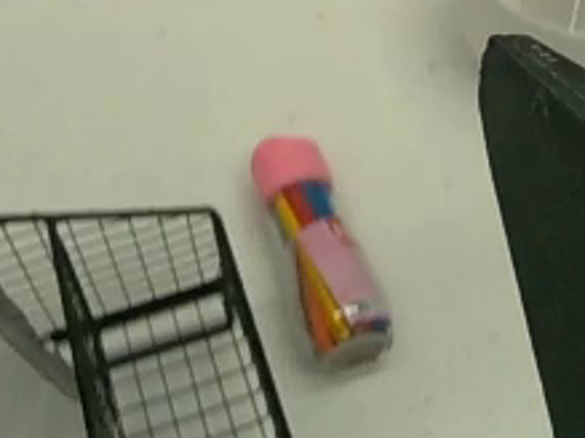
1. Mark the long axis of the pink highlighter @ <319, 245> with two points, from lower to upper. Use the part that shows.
<365, 362> and <276, 135>
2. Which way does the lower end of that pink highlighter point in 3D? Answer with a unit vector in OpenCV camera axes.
x=0.31, y=0.81, z=-0.50
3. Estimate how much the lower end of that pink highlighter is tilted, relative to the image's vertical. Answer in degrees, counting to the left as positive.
-21
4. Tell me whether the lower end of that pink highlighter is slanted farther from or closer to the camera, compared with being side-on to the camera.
closer
